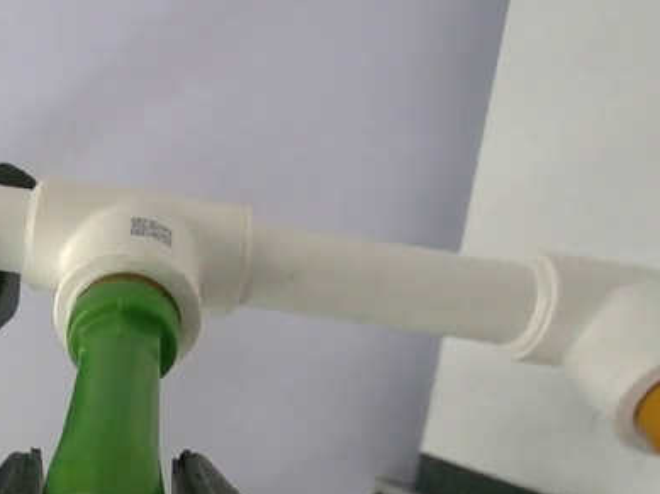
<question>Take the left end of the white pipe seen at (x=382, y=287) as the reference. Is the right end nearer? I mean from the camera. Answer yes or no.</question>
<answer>no</answer>
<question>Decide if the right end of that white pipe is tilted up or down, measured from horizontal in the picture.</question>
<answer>down</answer>
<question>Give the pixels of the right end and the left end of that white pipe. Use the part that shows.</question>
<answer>(x=533, y=313) and (x=248, y=264)</answer>
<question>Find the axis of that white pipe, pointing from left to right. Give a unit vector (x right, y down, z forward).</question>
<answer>[0.93, 0.19, 0.31]</answer>
